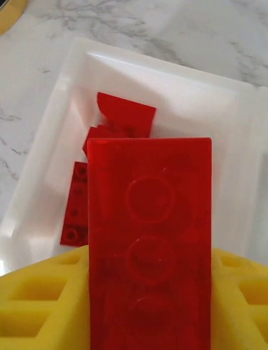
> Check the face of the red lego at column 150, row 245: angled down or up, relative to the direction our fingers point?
Up.
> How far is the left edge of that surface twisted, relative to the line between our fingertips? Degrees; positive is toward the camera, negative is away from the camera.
2
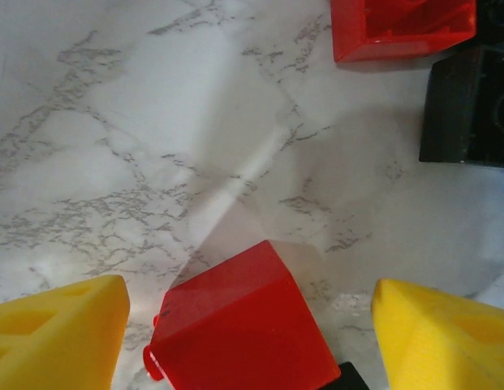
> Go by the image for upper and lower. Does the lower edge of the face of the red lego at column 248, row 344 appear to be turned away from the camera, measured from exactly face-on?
Yep.
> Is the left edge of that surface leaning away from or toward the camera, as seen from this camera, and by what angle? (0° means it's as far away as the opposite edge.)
8° toward.
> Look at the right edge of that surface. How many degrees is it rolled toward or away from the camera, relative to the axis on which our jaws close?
7° away.
